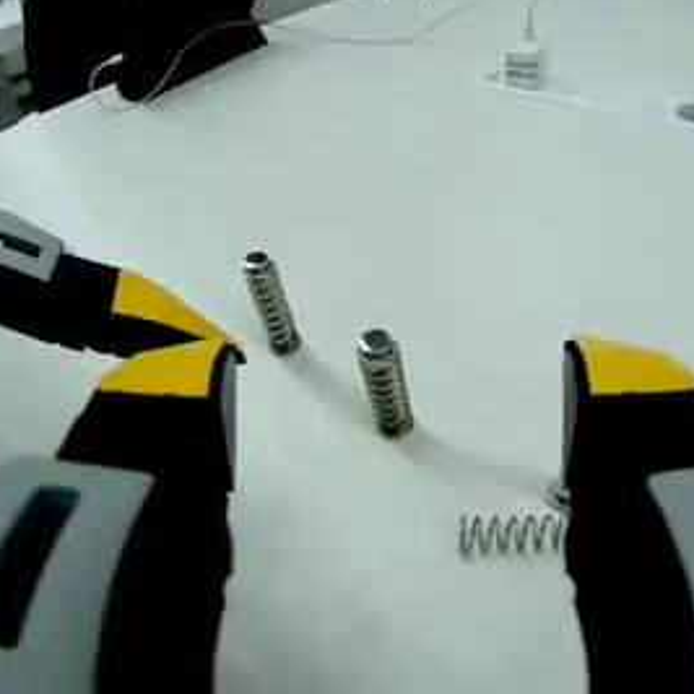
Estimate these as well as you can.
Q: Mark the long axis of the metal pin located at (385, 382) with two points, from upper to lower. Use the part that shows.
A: (371, 329) and (399, 435)
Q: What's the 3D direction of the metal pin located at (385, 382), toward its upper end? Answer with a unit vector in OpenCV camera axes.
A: (-0.19, -0.67, -0.72)
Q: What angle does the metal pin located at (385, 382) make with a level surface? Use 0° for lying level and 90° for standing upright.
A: 89 deg
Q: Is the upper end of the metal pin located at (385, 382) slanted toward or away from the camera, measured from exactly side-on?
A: toward
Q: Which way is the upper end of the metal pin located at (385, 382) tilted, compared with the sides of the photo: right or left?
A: left
